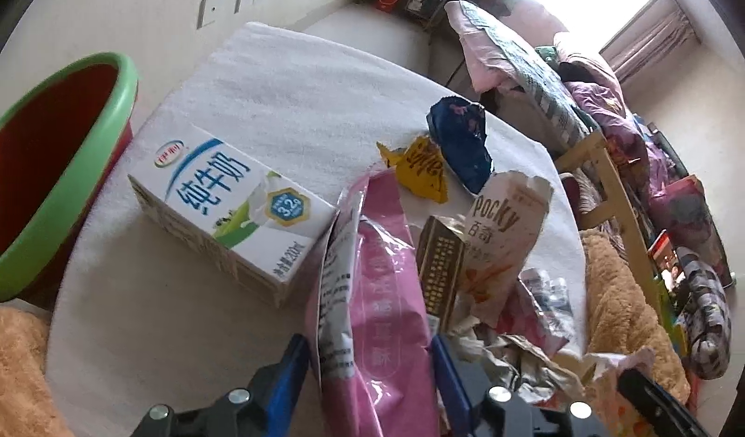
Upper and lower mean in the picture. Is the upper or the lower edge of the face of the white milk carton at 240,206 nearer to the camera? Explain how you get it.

Normal (right, down, forward): [0.36, -0.52, -0.77]
Result: lower

